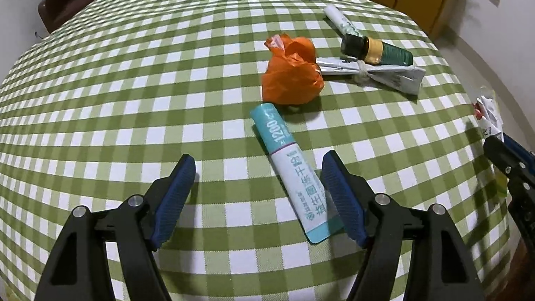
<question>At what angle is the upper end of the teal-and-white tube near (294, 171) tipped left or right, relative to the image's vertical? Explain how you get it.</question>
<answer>Ends: upper (260, 104); lower (327, 238)
Result: left by 27 degrees</answer>
